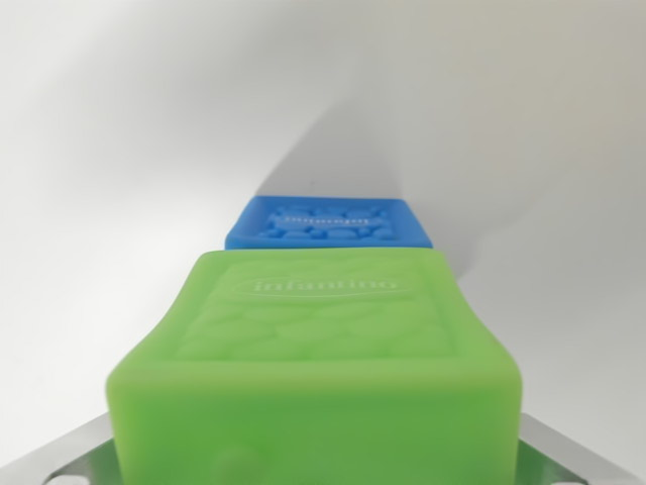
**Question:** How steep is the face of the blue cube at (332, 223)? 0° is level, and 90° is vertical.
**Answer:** 89°

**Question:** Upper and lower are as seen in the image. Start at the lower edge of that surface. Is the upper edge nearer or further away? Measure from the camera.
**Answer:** further away

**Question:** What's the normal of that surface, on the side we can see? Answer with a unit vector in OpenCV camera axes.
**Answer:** [0.02, -0.95, -0.31]

